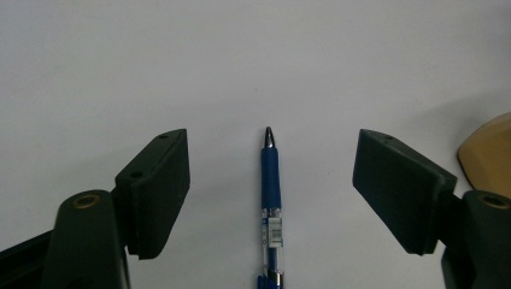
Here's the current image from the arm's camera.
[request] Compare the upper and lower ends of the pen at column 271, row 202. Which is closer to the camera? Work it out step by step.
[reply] Ends: upper column 269, row 127; lower column 273, row 288
Axis, lower to upper (right, down, forward): (-0.01, -0.93, 0.36)
Result: the lower end
